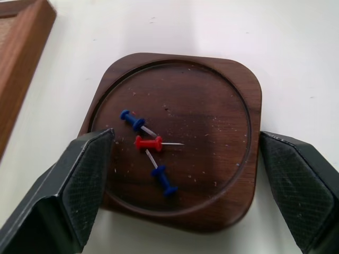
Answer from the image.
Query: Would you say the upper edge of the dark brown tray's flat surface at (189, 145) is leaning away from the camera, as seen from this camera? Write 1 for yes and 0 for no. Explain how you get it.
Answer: Normal (right, down, forward): [-0.16, -0.43, -0.89]
Result: 1
